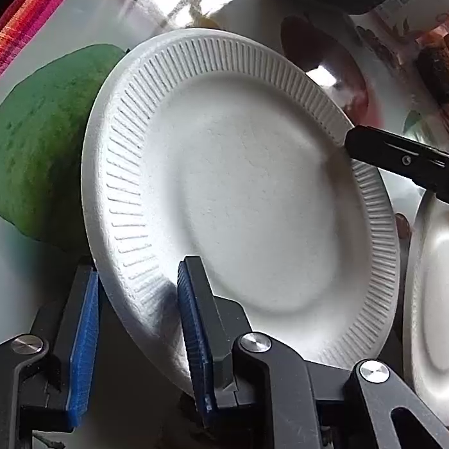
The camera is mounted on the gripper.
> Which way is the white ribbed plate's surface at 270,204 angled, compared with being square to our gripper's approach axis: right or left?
right
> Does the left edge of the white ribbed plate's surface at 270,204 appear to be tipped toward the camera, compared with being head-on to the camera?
yes
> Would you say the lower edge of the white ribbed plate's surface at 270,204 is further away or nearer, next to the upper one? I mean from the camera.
nearer
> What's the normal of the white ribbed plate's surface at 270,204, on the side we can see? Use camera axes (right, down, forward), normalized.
[0.54, -0.23, -0.81]
